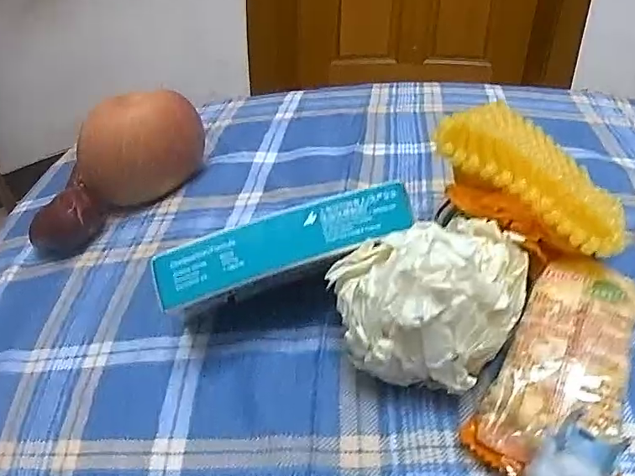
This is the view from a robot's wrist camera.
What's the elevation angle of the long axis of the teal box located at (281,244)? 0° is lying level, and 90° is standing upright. 3 deg
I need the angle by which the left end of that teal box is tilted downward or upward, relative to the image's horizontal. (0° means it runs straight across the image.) down by 21 deg
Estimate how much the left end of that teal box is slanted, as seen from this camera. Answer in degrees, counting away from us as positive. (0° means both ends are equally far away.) -6
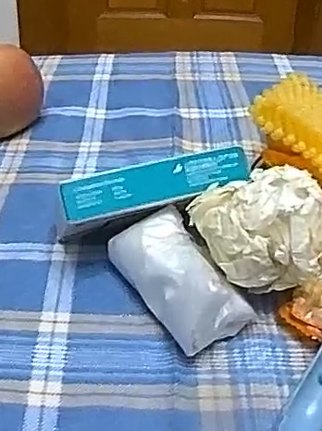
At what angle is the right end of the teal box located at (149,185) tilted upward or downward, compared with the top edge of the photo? up by 16 deg
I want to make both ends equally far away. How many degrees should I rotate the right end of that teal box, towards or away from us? turn it towards us by 15 deg
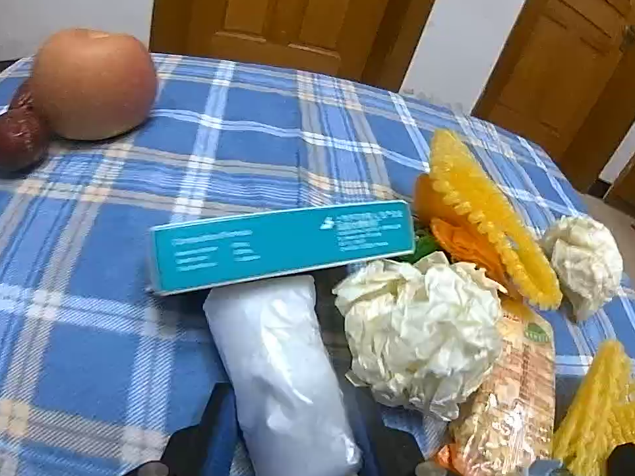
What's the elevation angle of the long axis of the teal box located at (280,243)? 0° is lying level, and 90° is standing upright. 2 deg
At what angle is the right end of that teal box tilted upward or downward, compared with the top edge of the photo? up by 9 deg
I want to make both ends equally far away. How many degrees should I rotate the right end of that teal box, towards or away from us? turn it towards us by 22 deg
